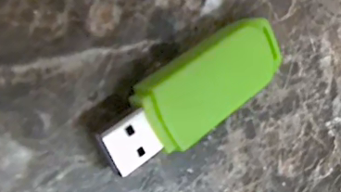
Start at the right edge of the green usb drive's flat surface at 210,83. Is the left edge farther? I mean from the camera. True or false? False.
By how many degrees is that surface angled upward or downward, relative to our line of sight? Down by 6 deg.
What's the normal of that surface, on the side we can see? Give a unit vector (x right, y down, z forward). [0.56, 0.10, -0.82]
